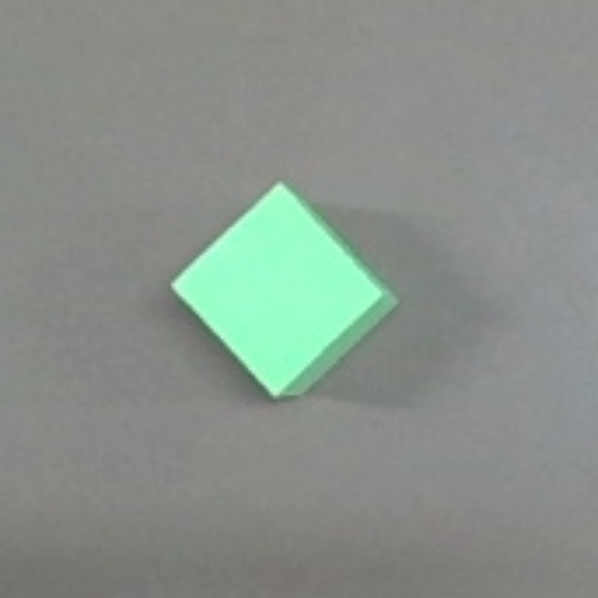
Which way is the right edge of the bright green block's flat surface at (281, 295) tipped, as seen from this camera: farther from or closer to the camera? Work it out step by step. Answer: Normal (right, down, forward): x=-0.25, y=-0.02, z=-0.97
Result: Closer
